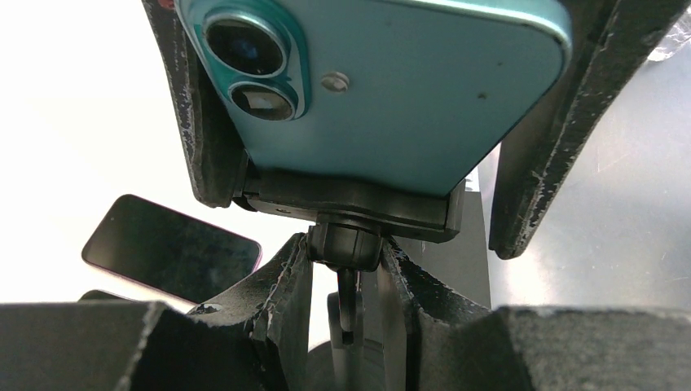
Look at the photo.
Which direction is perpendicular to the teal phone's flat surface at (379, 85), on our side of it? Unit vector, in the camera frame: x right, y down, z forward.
[-0.12, 0.91, -0.40]
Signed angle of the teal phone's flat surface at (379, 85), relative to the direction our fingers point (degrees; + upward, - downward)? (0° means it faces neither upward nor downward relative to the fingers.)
-17
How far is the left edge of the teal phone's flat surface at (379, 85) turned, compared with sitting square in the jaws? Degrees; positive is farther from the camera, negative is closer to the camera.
6
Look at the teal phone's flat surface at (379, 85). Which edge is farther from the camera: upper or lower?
the lower edge
